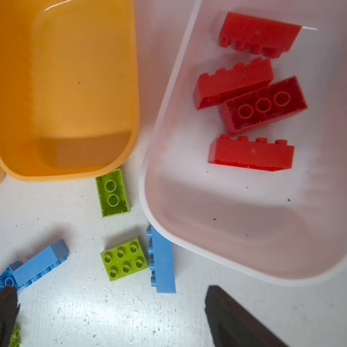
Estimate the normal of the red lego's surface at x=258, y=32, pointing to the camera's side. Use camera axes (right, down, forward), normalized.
x=-0.10, y=0.26, z=-0.96

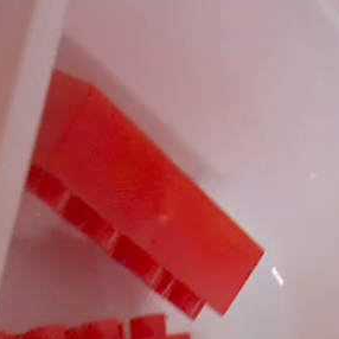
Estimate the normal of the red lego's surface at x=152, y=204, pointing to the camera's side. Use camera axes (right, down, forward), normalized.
x=0.55, y=0.11, z=-0.83

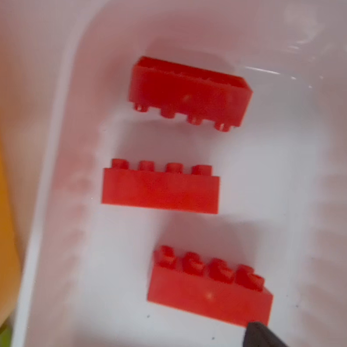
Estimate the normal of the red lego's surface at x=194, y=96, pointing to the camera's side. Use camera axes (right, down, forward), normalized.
x=-0.02, y=0.30, z=-0.95

